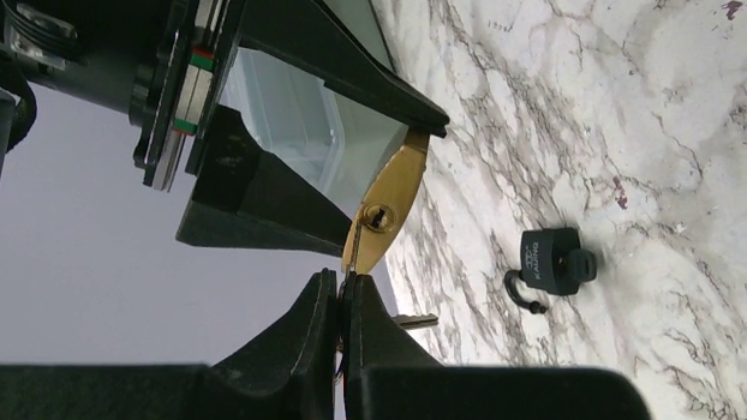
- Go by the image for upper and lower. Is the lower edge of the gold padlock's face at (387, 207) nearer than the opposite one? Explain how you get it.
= Normal (right, down, forward): (-0.03, 0.47, -0.88)
Result: no
